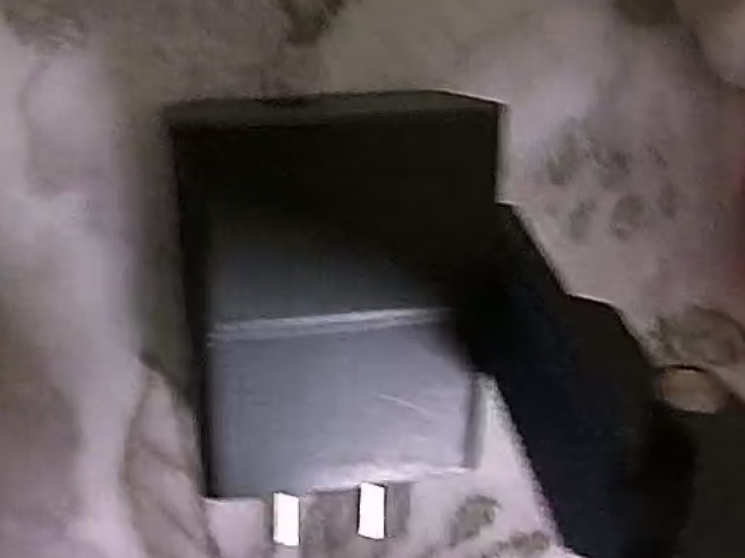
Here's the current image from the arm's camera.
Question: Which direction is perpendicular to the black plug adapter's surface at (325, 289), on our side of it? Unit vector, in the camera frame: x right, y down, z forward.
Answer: [0.19, 0.41, -0.89]

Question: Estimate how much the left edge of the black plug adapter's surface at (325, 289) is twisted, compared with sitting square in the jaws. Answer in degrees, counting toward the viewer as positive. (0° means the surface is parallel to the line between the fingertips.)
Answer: 0

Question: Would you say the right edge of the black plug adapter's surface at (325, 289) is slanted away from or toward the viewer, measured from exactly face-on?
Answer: away

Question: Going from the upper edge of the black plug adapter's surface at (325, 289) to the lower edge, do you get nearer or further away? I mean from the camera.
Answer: further away

